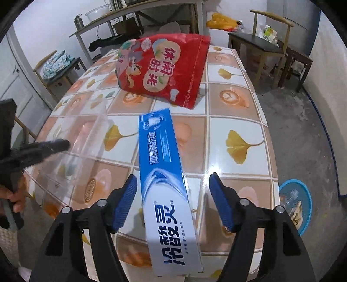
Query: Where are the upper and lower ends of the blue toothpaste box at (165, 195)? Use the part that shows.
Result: (151, 110) and (183, 276)
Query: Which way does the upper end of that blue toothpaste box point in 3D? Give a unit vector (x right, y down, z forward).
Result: x=-0.20, y=-0.82, z=0.54
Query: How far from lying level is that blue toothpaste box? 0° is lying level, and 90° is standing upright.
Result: 0°.
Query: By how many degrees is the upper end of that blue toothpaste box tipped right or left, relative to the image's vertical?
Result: Left by 11°.
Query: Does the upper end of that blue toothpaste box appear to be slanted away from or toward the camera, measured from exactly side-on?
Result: Away.
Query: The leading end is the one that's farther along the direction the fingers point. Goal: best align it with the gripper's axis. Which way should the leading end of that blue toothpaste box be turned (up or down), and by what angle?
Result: Turn it down by 43°.
